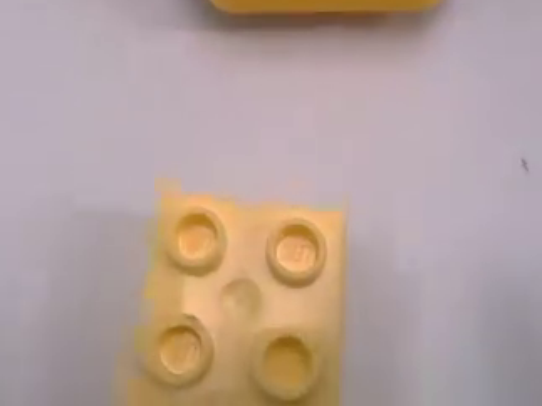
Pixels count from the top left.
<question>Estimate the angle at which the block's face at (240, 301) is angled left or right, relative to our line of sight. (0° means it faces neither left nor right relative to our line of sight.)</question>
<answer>left by 5°</answer>
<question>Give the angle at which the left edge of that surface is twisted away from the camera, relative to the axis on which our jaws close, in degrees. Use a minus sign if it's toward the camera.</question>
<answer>4</answer>
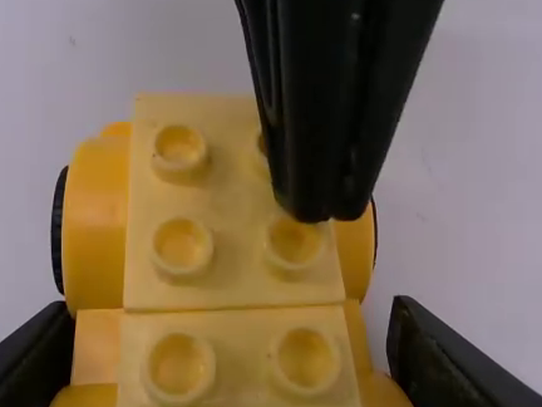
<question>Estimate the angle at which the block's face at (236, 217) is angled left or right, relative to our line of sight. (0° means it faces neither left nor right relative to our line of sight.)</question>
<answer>right by 3°</answer>
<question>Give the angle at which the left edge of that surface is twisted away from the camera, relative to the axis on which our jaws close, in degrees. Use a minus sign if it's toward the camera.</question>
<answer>-3</answer>
